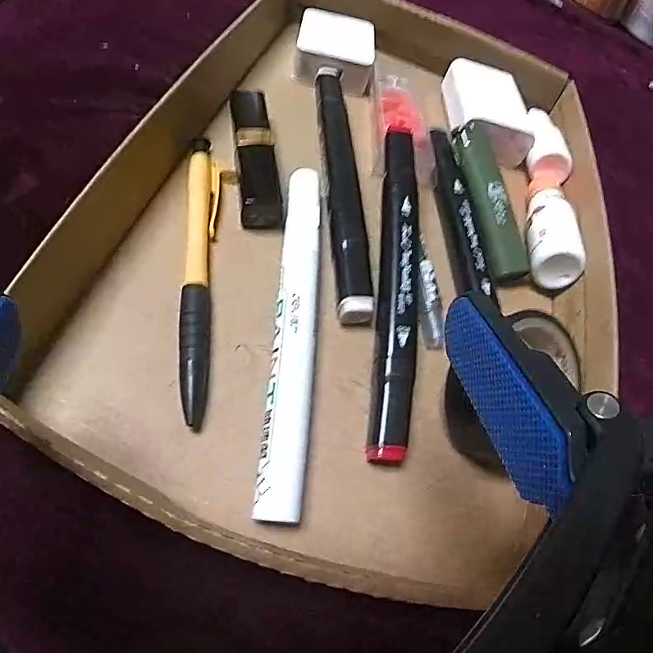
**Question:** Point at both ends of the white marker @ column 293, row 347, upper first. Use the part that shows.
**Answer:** column 305, row 169 and column 273, row 523

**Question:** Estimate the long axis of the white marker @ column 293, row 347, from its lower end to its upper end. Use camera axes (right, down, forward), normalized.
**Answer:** [0.03, -0.90, 0.43]

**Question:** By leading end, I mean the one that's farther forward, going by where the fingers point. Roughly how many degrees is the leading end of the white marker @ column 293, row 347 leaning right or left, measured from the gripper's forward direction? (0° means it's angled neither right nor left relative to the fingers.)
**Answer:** 10° right.

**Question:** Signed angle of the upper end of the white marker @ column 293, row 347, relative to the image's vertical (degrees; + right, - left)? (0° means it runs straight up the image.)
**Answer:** 5

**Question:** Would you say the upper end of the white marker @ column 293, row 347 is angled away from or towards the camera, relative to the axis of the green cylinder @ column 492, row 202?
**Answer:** Away from the camera.

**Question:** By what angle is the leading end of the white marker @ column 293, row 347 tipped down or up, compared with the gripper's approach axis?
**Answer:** 30° up.

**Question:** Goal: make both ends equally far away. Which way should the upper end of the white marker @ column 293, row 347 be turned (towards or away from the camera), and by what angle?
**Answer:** Turn it 26° towards the camera.

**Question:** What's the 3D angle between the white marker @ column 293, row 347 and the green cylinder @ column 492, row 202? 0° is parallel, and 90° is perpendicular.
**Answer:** 16°.

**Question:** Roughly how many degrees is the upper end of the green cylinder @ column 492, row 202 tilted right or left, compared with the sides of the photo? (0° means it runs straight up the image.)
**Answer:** 17° left.

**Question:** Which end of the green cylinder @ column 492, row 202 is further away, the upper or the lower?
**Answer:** The upper end.

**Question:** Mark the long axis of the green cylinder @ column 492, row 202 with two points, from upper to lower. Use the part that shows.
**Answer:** column 465, row 123 and column 514, row 282

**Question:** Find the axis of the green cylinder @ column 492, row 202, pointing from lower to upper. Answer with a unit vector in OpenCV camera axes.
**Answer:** [-0.13, -0.97, 0.20]

